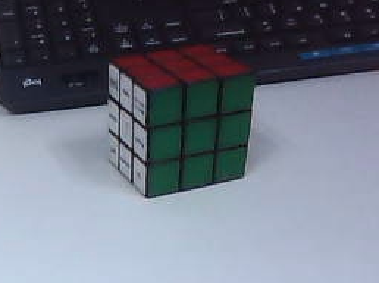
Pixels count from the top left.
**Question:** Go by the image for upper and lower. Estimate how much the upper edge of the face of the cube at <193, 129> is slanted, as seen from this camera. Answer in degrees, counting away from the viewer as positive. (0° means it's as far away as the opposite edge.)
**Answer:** -21

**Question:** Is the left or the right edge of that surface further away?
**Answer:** right

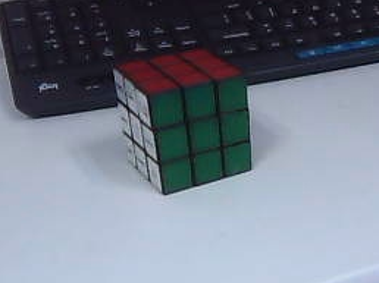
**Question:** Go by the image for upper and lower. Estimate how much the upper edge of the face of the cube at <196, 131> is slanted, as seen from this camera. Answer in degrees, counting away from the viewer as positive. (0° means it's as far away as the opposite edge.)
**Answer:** -19

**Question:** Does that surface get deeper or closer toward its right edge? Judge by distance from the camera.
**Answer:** deeper

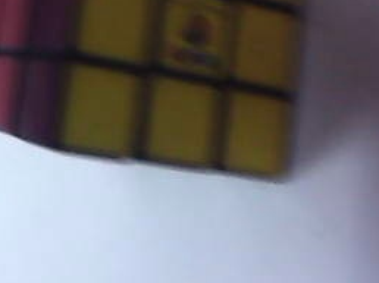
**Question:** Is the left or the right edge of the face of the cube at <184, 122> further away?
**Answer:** right

